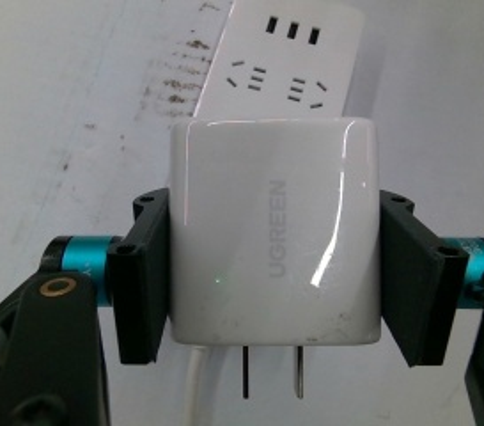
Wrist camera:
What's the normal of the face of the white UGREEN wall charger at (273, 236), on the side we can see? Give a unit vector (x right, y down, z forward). [-0.05, -0.01, -1.00]
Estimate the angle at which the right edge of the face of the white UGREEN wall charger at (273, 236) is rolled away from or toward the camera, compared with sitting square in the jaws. 4 degrees toward.
